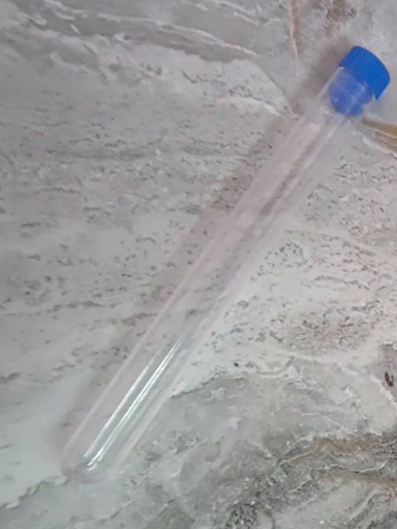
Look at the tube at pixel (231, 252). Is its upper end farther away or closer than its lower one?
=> Farther away.
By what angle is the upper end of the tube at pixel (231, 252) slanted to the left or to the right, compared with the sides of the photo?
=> 35 degrees right.
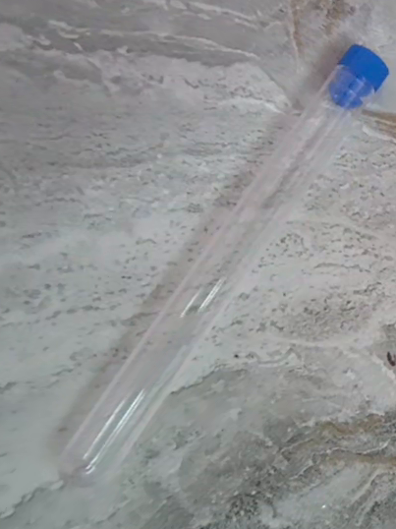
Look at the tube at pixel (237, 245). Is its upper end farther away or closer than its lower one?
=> Farther away.
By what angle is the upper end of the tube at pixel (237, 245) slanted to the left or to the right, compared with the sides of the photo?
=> 35 degrees right.
